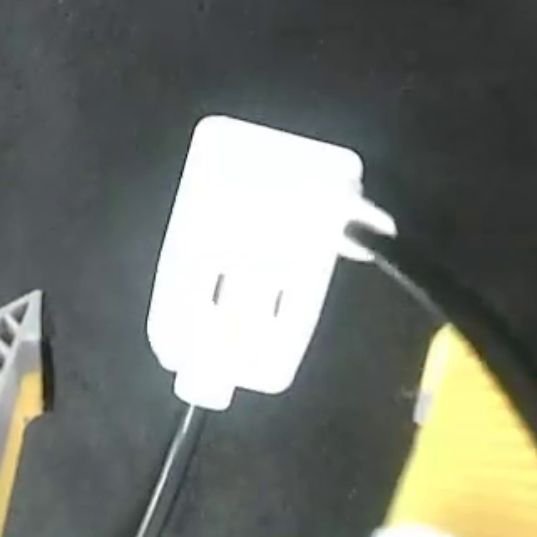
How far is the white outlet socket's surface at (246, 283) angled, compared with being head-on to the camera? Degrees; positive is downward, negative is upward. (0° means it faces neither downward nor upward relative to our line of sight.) 12
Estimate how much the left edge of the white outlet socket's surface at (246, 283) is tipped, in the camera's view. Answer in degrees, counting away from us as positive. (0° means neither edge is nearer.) -3
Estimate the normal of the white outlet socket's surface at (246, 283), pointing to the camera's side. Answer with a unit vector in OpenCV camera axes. x=0.08, y=0.19, z=-0.98
